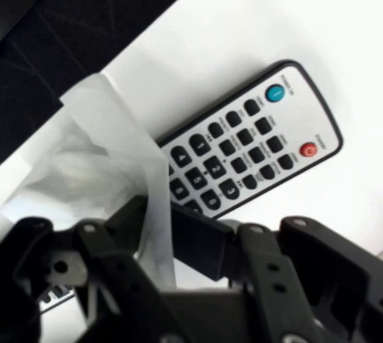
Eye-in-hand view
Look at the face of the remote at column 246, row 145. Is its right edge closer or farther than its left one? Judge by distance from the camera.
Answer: Farther
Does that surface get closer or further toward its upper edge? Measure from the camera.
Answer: Closer
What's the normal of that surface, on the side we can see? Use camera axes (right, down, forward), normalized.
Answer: [0.16, 0.34, -0.93]
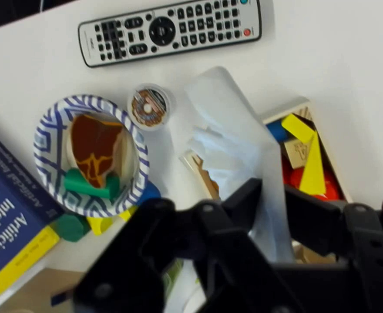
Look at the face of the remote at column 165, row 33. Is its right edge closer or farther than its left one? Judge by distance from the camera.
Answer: Closer
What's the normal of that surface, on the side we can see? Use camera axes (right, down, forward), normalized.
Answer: [-0.20, 0.19, -0.96]
